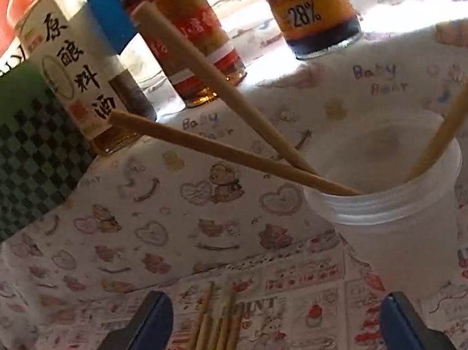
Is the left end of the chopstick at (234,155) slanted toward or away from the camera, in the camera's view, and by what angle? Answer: toward the camera by 22°
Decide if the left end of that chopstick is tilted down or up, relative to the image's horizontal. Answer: up
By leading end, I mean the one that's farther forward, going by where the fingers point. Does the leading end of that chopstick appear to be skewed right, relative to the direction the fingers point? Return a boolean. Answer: true
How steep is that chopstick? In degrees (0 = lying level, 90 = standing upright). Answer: 51°
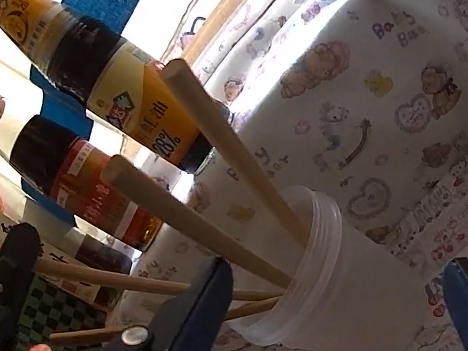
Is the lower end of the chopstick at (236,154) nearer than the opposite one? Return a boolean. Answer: false
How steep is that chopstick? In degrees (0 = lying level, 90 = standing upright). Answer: 54°
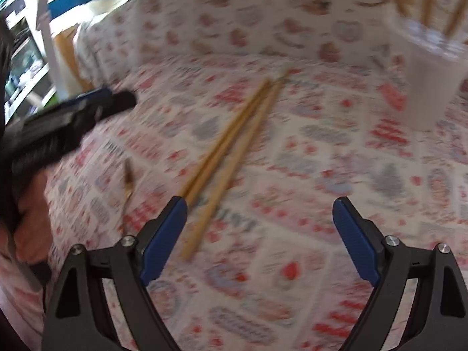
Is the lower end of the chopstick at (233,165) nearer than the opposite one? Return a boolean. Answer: true
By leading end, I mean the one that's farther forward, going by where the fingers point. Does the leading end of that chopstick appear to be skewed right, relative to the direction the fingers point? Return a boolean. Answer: true
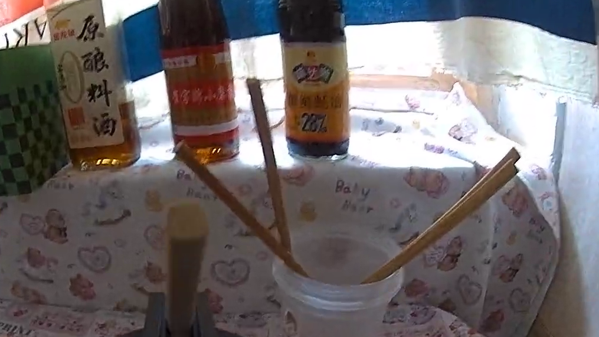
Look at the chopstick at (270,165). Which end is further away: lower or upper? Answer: the lower end
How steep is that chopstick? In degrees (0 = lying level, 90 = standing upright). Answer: 70°
